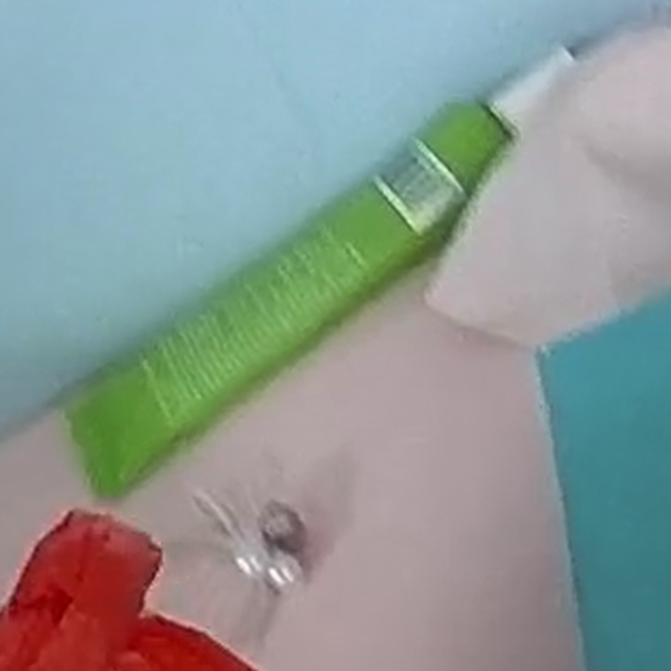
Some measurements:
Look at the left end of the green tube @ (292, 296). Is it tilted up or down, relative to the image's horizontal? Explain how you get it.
Ends: left (77, 468); right (506, 124)
Result: down
